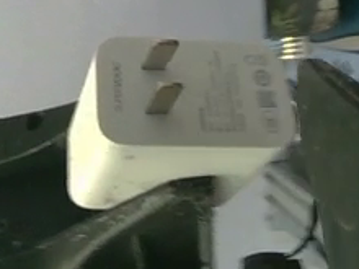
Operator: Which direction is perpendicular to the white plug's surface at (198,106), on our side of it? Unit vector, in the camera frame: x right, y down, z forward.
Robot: x=0.19, y=-0.37, z=-0.91
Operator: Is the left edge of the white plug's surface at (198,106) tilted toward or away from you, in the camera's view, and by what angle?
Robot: 13° toward me
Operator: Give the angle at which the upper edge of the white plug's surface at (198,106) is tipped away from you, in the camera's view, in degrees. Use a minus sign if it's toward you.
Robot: 25
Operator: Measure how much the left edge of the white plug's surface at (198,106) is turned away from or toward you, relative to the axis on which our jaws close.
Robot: 9° toward me
